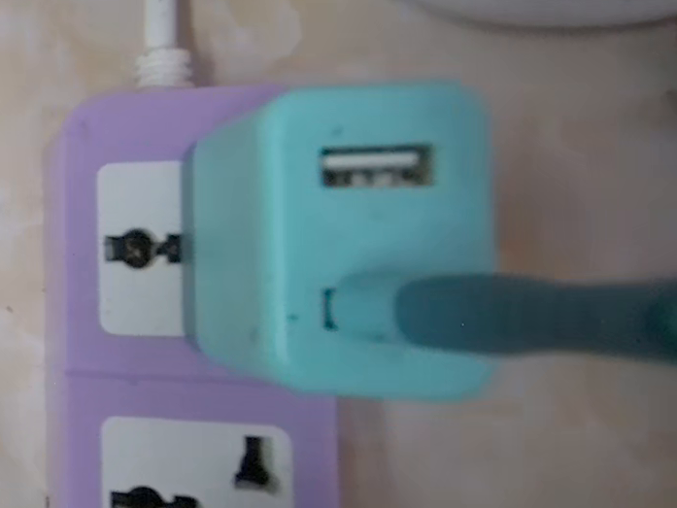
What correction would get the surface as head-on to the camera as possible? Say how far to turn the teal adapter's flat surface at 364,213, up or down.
Turn it 6° down
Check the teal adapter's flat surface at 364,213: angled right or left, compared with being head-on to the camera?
Right
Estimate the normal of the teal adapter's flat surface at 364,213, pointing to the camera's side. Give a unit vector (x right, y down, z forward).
(0.34, -0.05, -0.94)
